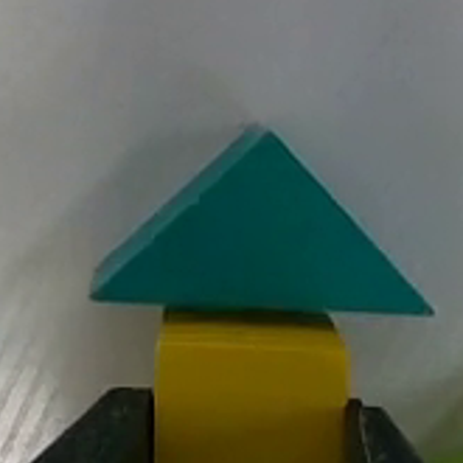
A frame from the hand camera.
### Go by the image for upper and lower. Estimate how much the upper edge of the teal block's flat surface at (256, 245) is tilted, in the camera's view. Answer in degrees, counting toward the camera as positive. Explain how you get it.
Normal (right, down, forward): [0.03, 0.14, -0.99]
Result: 9

